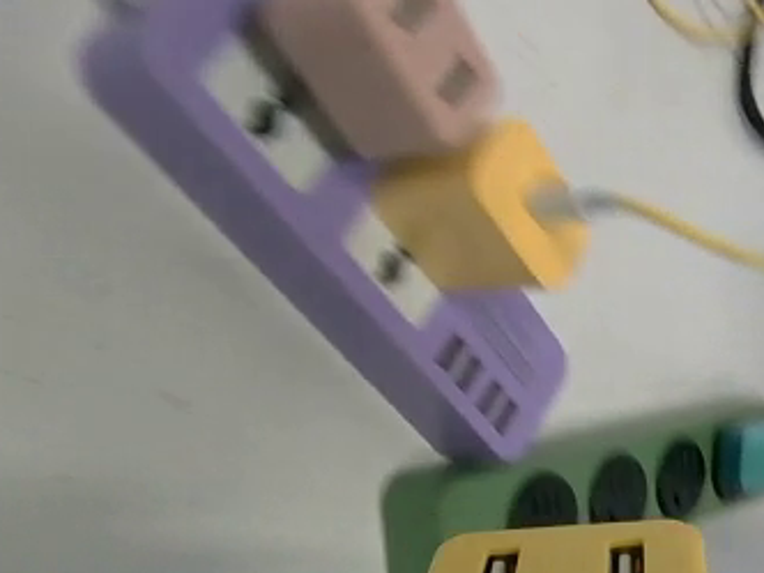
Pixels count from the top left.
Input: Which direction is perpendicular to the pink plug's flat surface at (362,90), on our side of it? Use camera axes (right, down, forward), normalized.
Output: [-0.51, 0.72, -0.47]
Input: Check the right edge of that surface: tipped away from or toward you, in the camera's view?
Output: toward
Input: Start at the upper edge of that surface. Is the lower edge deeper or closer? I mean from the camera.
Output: deeper
